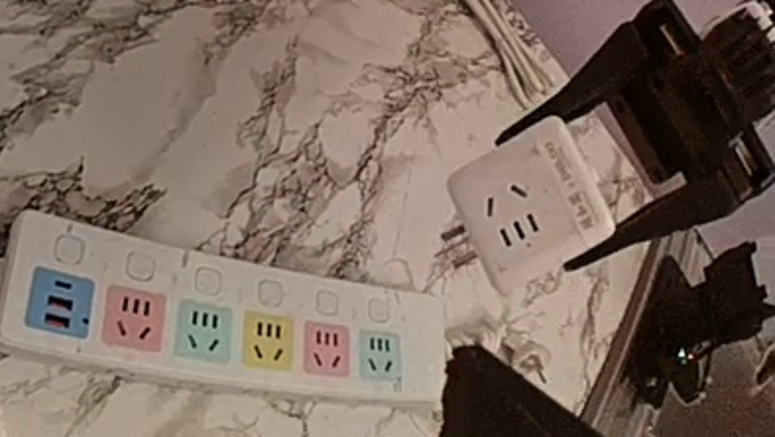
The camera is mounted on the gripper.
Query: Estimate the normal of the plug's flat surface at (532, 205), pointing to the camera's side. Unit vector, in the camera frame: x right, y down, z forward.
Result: x=-0.30, y=0.01, z=-0.95
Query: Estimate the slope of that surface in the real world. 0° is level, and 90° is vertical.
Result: 62 degrees.
